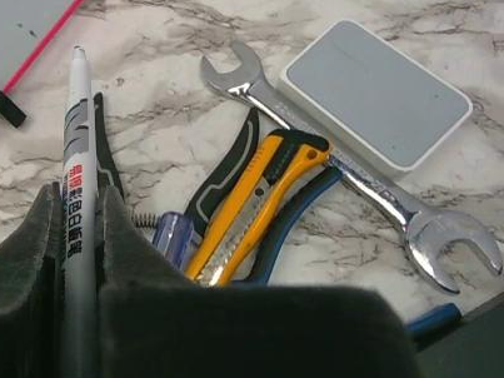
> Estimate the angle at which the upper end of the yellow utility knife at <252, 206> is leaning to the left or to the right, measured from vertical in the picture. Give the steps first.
Ends: upper <306, 127>; lower <198, 285>
Result: Right by 34 degrees
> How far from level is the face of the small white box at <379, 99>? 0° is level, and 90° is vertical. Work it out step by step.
Normal (right, down, forward): x=0.07, y=-0.28, z=-0.96
Up: x=0.07, y=-0.28, z=-0.96
Result: 0 degrees
